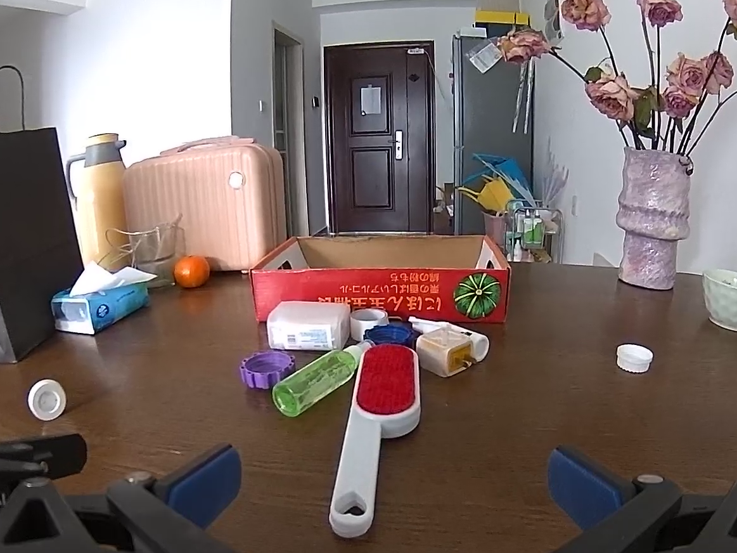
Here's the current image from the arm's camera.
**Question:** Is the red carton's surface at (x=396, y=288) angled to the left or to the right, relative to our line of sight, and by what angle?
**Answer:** Left by 3°

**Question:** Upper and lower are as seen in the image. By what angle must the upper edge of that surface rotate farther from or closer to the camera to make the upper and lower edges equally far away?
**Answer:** Turn it farther from the camera by 19°

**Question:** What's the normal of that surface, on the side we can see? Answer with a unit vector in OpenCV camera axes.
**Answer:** x=-0.10, y=0.30, z=-0.95

